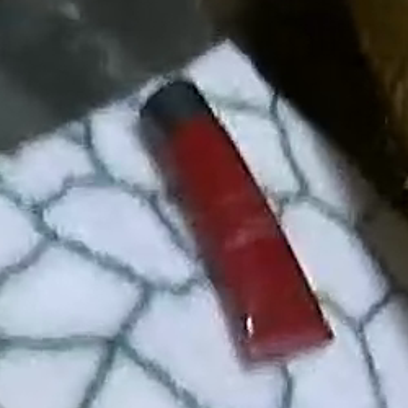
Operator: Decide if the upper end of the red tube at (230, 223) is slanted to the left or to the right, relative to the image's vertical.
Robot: left
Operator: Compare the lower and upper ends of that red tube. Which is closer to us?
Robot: lower
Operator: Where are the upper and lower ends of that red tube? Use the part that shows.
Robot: (158, 86) and (293, 364)
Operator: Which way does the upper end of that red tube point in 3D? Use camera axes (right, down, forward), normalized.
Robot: (-0.45, -0.83, 0.32)
